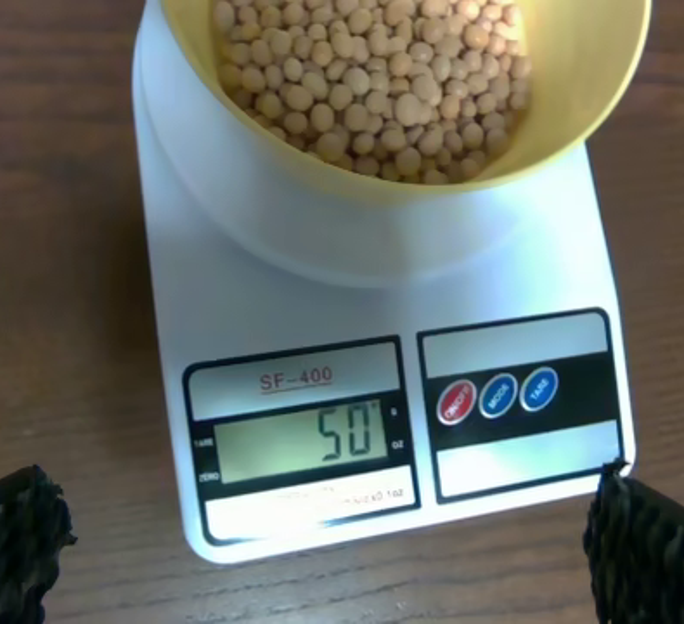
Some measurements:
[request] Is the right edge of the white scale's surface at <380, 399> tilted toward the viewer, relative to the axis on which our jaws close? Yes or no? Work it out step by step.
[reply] Normal (right, down, forward): (0.17, -0.04, -0.98)
Line between the fingertips: (1.00, 0.01, 0.02)
Result: no
